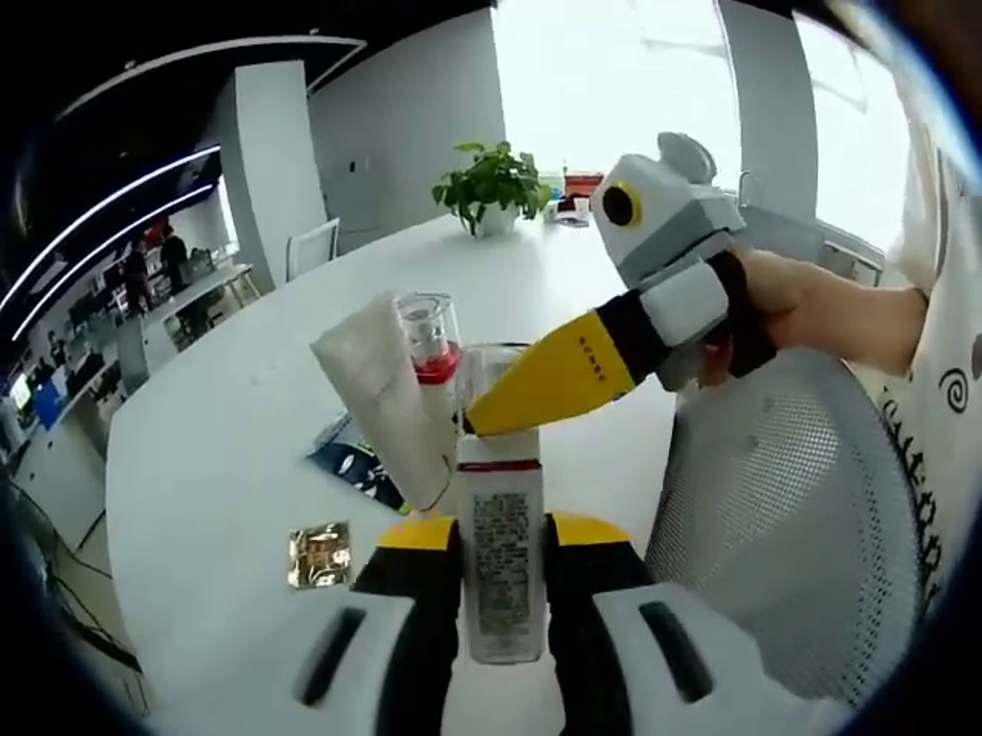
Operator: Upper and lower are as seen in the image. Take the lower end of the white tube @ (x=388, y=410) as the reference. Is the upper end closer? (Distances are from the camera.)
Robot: Yep
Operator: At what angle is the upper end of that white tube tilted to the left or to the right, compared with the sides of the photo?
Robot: To the left by 25°
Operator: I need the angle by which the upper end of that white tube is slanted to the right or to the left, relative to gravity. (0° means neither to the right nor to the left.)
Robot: To the left by 2°
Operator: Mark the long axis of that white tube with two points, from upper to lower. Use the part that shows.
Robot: (x=346, y=309) and (x=439, y=508)
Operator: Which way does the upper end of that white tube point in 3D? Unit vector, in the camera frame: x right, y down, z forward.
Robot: [-0.17, -0.82, -0.54]
